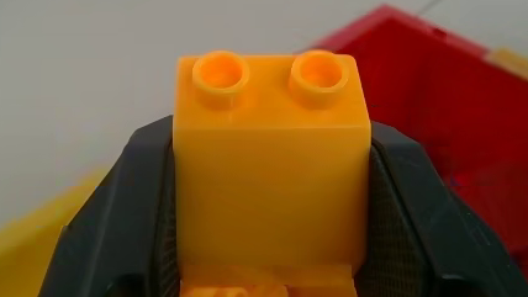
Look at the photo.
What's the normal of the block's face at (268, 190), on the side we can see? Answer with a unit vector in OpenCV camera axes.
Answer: [0.05, 0.26, -0.97]
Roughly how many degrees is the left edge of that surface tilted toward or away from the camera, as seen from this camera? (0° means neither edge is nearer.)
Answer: 3 degrees toward
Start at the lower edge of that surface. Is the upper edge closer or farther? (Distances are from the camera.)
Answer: Closer
